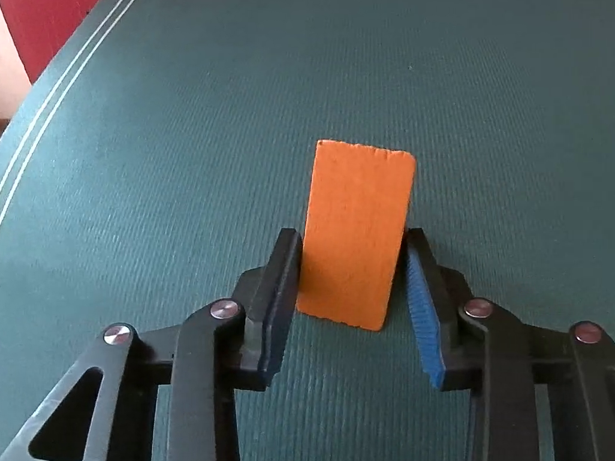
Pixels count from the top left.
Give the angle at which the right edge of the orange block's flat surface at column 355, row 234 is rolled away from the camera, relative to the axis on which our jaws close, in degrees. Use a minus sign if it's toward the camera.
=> -11
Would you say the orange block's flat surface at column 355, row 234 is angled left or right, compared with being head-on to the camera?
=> Left.
